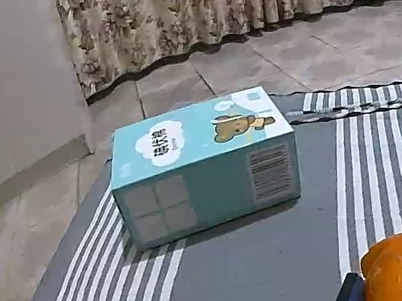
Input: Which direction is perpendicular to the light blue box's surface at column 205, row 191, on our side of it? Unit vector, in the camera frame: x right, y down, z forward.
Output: x=0.14, y=0.44, z=-0.89
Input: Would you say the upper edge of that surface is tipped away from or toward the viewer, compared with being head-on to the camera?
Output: toward the viewer
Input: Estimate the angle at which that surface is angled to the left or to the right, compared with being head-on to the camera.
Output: 11 degrees to the right
